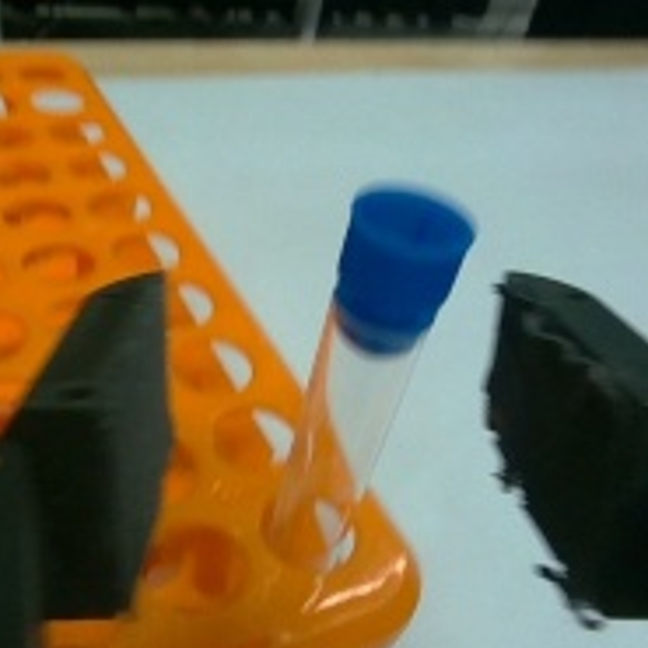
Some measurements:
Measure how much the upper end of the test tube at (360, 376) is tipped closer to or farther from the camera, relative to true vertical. closer to the camera by 2°
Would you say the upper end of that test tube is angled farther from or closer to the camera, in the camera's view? closer to the camera
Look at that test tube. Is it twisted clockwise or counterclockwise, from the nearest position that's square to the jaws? clockwise
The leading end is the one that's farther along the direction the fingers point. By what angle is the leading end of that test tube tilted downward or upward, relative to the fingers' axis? downward by 67°
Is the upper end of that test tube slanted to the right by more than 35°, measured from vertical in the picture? no
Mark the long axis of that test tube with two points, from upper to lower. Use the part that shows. (422, 190) and (296, 565)
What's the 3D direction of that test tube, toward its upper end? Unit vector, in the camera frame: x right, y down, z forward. x=0.20, y=-0.74, z=-0.64
